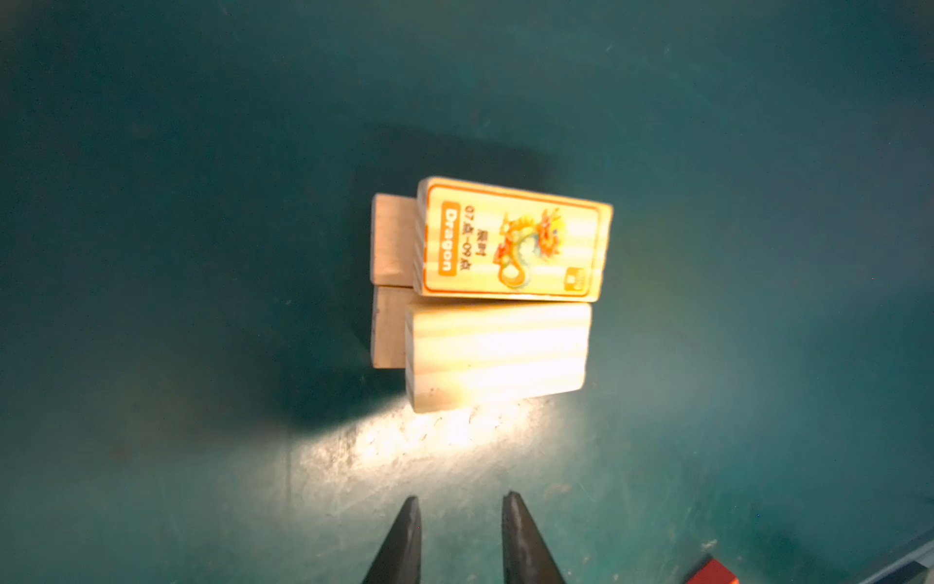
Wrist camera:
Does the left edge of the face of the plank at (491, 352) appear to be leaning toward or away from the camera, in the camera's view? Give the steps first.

Normal (right, down, forward): (0.35, 0.11, -0.93)
Result: toward

